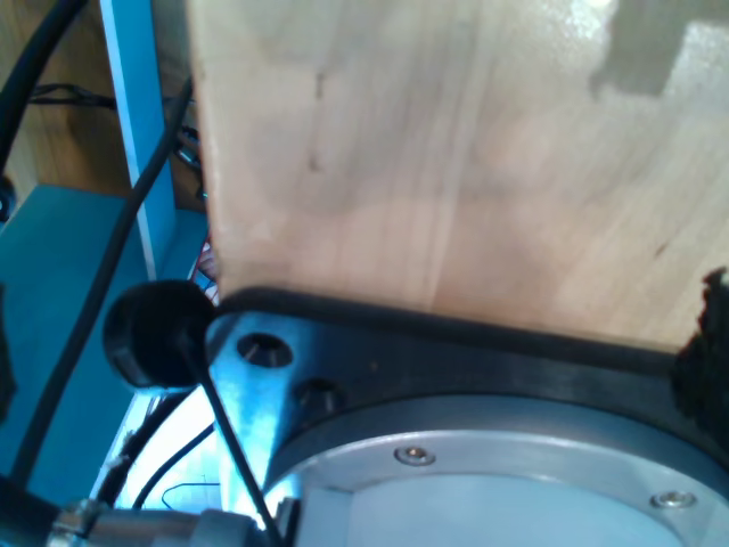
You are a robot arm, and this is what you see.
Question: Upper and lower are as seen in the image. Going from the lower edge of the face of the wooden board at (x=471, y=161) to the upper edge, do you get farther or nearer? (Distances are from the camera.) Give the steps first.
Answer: Normal (right, down, forward): x=-0.13, y=0.70, z=-0.70
Result: Nearer

